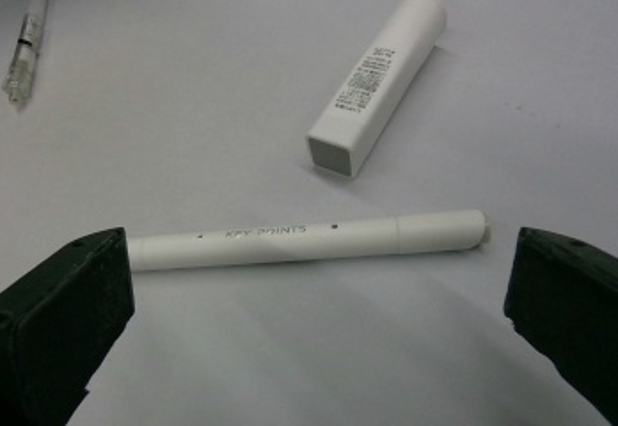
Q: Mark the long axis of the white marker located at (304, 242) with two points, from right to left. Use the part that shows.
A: (489, 228) and (128, 255)
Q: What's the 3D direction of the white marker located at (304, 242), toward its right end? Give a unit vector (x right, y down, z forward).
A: (0.99, -0.09, -0.12)
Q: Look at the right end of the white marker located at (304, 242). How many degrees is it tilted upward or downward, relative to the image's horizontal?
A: 4 deg upward
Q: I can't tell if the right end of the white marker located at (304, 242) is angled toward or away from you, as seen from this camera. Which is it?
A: toward me
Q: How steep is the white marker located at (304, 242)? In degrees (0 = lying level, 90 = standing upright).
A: 0 deg
